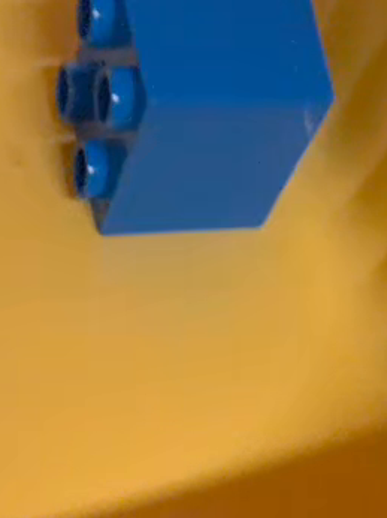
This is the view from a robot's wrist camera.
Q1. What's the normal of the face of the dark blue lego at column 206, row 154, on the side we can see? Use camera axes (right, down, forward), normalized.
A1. (0.25, 0.81, -0.53)

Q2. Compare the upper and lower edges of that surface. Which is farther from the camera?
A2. lower

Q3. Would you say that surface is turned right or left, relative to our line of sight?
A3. right

